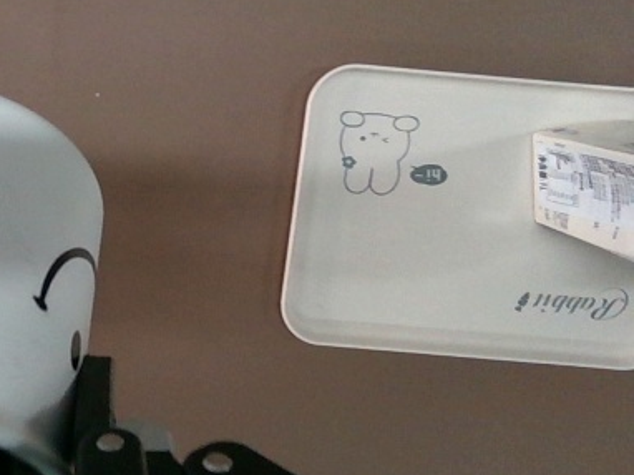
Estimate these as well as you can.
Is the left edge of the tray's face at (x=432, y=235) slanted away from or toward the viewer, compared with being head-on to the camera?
toward
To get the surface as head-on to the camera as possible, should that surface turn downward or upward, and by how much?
turn it up by 17 degrees
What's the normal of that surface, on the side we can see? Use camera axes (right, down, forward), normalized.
x=0.29, y=0.28, z=-0.92
